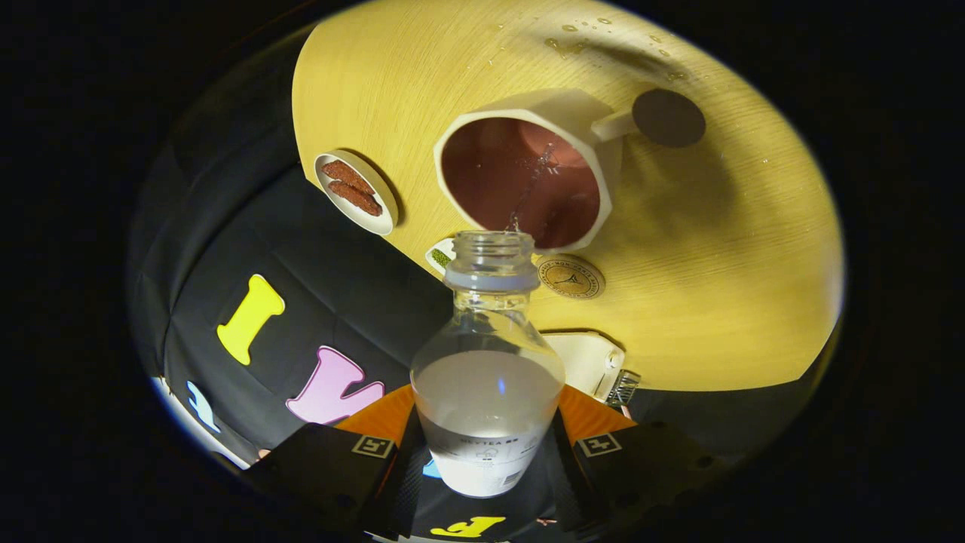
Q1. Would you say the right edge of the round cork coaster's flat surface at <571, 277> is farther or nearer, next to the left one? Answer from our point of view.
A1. nearer

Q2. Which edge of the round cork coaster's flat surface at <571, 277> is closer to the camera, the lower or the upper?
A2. the upper edge

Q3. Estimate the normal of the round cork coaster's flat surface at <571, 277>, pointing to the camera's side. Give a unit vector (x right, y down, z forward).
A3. (-0.49, 0.76, -0.42)

